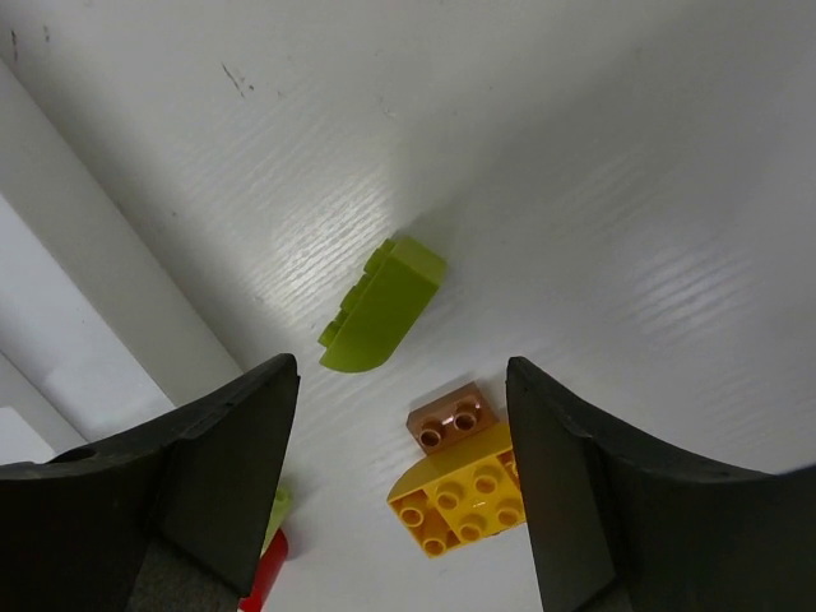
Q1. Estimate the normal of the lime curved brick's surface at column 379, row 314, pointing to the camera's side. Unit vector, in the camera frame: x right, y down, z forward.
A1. [-0.07, 0.36, -0.93]

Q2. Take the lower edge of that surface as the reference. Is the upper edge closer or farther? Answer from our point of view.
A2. Closer.

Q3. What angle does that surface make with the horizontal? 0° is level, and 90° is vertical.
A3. 5°.

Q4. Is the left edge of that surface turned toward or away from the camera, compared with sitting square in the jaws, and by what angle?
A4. Away by 2°.

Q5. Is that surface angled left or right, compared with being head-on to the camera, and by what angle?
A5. Left by 8°.

